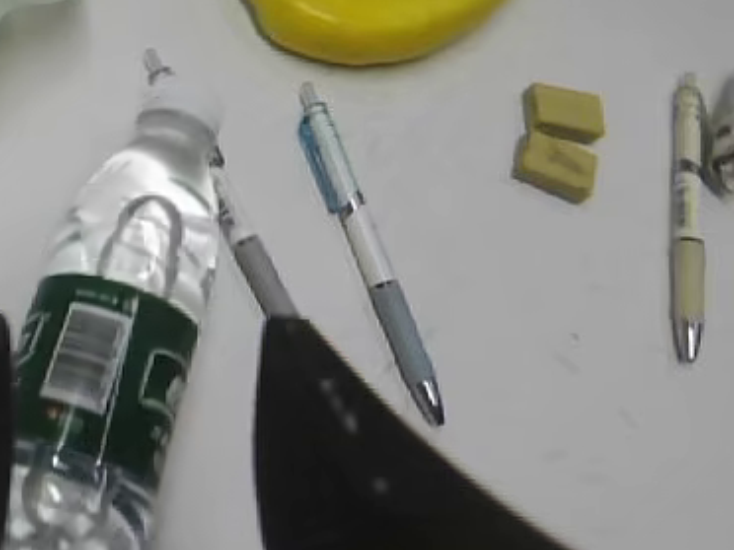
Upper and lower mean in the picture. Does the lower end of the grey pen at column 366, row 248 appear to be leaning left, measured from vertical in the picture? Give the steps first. Ends: lower column 440, row 424; upper column 298, row 86
Result: no
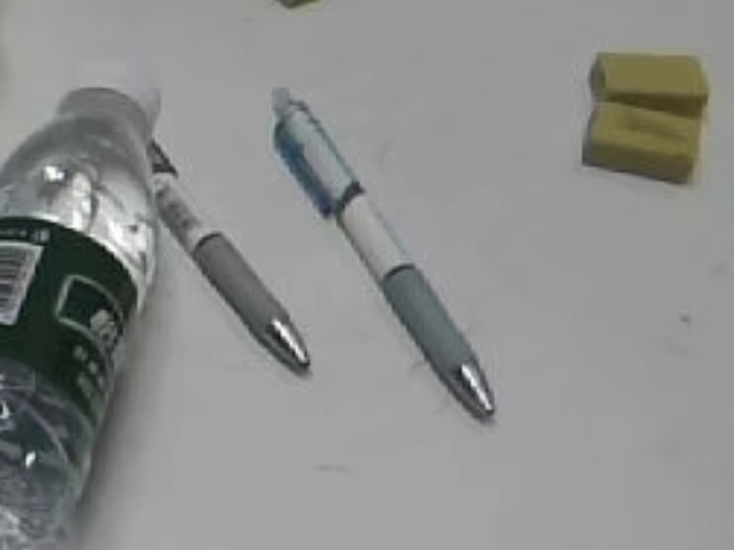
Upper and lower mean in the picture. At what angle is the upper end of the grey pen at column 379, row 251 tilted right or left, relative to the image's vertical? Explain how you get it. Ends: upper column 271, row 93; lower column 492, row 416
Result: left by 34°
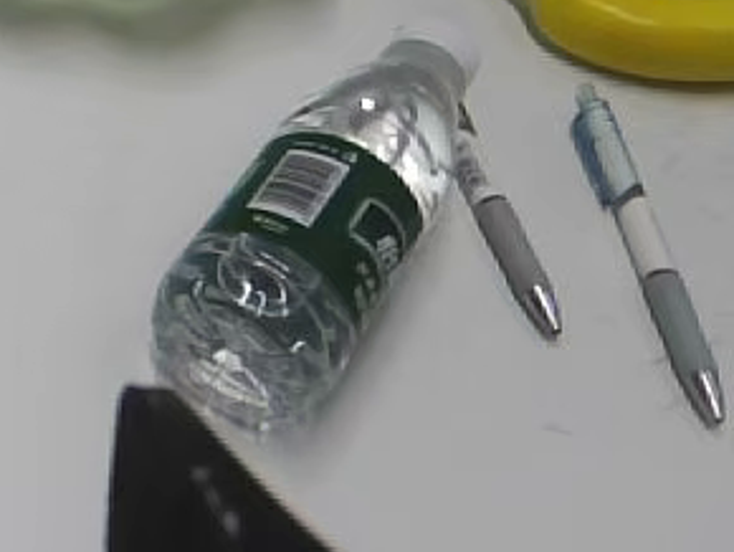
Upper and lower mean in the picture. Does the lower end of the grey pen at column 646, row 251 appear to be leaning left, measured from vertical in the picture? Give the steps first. Ends: lower column 718, row 425; upper column 577, row 87
Result: no
